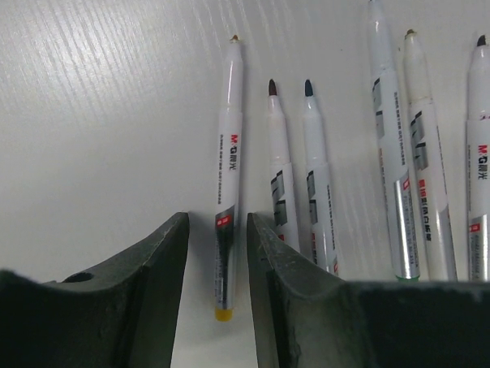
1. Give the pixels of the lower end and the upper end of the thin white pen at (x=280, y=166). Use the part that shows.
(x=289, y=252) and (x=272, y=79)
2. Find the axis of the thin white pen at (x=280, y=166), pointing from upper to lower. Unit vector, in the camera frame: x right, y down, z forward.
[0.11, 0.99, 0.13]
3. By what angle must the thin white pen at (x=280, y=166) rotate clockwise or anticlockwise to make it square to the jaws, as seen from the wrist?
Turn it 9° clockwise.
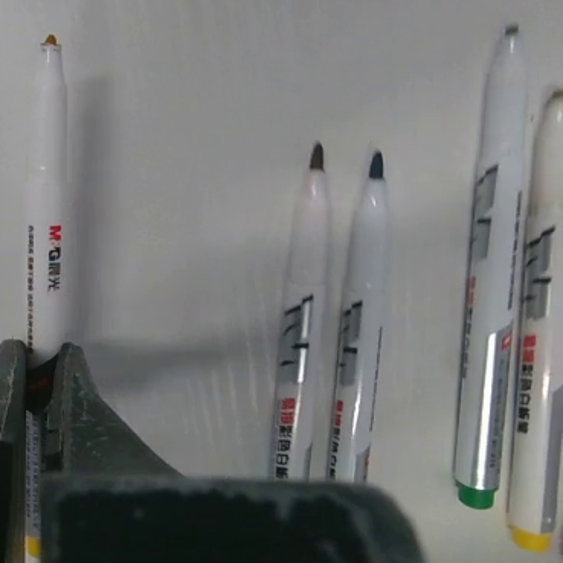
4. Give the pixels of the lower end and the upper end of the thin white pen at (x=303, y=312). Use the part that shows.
(x=287, y=481) and (x=318, y=144)
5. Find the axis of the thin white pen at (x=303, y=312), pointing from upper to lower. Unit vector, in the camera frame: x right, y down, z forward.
[-0.08, 0.98, 0.16]
